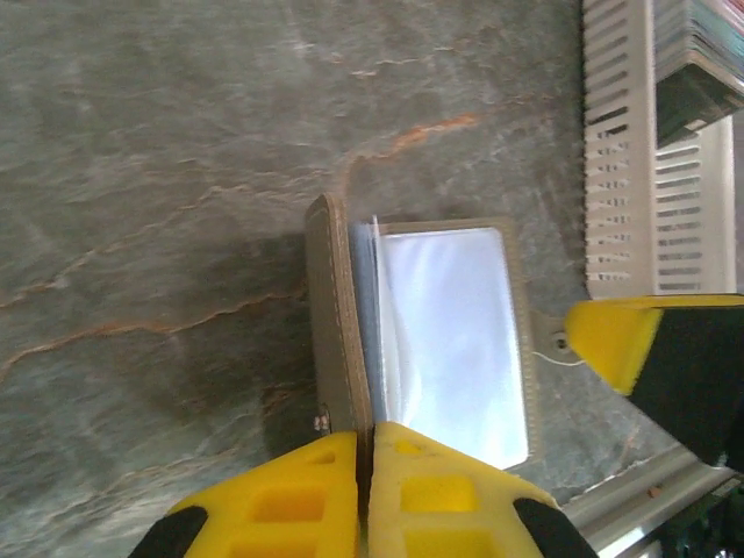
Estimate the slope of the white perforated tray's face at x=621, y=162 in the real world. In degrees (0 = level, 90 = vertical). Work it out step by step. Normal (right, down, forward): x=-0.94, y=-0.06, z=-0.33
Up: x=0.58, y=-0.05, z=-0.82
Result: 75°.
